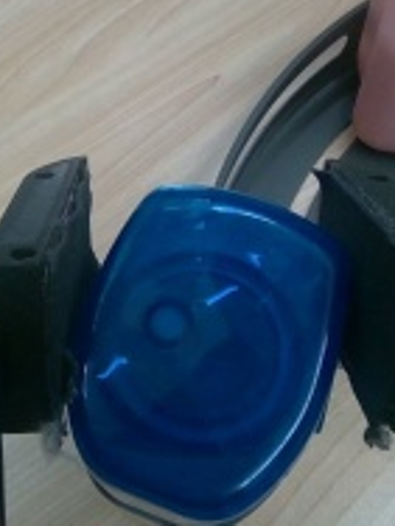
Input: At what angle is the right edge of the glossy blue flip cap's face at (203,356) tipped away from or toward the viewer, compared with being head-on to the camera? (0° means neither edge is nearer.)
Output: 1 degree toward
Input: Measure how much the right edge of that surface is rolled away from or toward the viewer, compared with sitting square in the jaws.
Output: 6 degrees toward
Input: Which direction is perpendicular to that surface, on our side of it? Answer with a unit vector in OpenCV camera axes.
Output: [-0.03, -0.24, -0.97]
